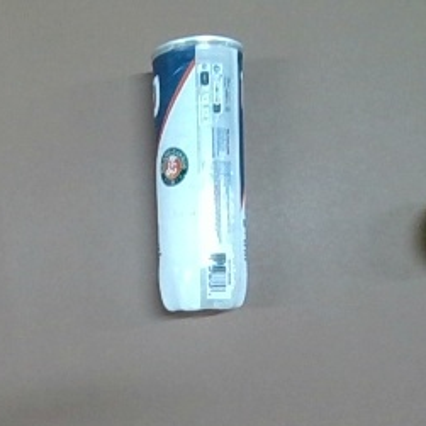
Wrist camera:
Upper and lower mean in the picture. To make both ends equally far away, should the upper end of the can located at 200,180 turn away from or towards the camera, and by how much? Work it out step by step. Ends: upper 197,36; lower 203,308
Axis, lower to upper (right, down, forward): x=-0.03, y=-0.99, z=0.10
Result: Turn it towards the camera by 8°.
